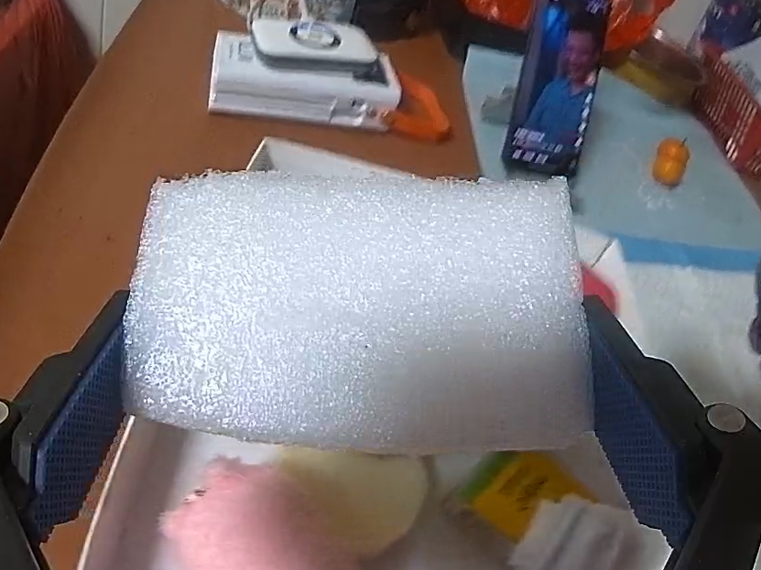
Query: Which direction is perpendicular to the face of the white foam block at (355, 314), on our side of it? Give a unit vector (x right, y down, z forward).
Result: [0.08, -0.23, -0.97]
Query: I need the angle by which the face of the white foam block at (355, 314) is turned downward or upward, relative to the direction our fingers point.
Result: upward by 42 degrees
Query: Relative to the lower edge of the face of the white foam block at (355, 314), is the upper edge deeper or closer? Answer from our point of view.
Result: deeper
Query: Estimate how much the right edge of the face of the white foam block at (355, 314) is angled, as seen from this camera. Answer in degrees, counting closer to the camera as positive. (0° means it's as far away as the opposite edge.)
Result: -2
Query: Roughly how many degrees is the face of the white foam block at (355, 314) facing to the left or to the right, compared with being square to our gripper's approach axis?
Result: to the right by 2 degrees
